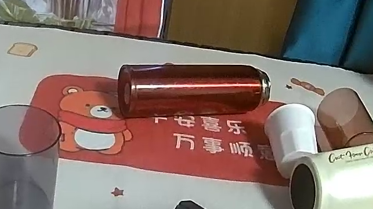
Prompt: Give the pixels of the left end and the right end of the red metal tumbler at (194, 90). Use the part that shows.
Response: (117, 91) and (269, 90)

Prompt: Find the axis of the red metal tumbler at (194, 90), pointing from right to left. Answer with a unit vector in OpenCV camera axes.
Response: (-0.92, 0.01, -0.40)

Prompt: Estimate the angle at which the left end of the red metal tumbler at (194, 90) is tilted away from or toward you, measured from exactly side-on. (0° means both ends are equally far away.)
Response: toward by 25 degrees

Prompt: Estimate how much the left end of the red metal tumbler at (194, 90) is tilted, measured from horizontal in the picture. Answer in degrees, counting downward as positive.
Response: 0

